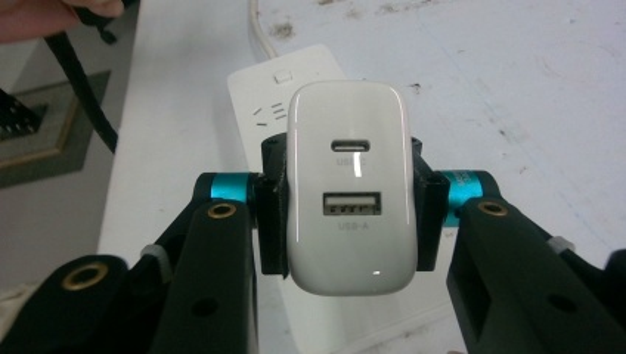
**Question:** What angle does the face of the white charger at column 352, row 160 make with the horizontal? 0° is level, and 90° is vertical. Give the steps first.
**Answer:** Normal (right, down, forward): x=-0.08, y=-0.26, z=-0.96
Up: x=-0.15, y=-0.55, z=-0.82
Result: 19 degrees

